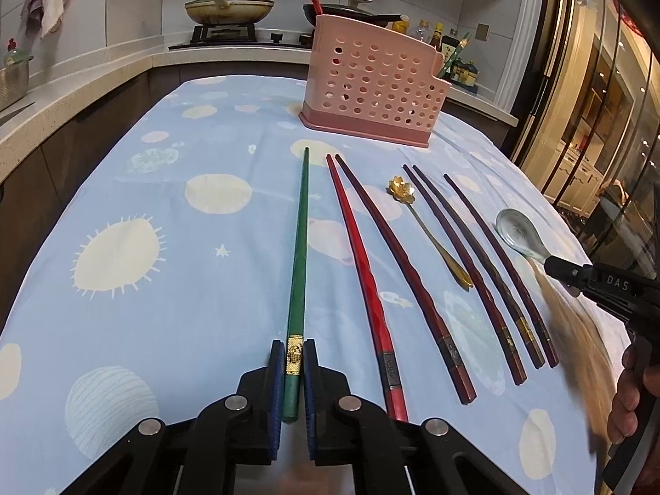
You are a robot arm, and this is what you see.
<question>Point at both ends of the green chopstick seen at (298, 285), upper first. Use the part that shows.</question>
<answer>(306, 147) and (289, 422)</answer>
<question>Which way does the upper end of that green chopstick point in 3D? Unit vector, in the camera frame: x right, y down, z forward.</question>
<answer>(-0.03, -0.69, 0.72)</answer>
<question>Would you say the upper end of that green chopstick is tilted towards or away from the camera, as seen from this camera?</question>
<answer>Away.</answer>
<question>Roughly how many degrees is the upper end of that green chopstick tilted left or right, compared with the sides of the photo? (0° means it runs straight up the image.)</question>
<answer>4 deg right.</answer>
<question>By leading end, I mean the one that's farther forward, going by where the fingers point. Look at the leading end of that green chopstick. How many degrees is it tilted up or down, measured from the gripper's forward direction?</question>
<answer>34 deg up.</answer>
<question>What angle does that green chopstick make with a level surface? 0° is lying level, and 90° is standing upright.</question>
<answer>1 deg.</answer>
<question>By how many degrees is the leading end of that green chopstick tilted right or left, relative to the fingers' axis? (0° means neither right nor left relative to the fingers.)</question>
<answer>4 deg right.</answer>
